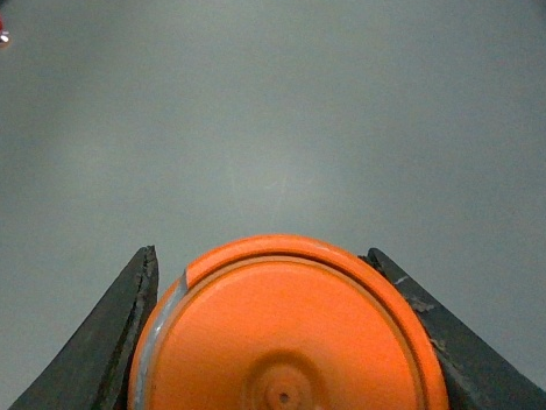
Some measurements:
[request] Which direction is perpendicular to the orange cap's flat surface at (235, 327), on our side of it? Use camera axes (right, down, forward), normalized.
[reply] x=0.00, y=-0.42, z=-0.91
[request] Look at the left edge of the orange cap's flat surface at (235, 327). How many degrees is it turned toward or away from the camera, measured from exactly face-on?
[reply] 4° away
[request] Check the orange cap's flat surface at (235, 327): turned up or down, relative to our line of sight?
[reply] Up
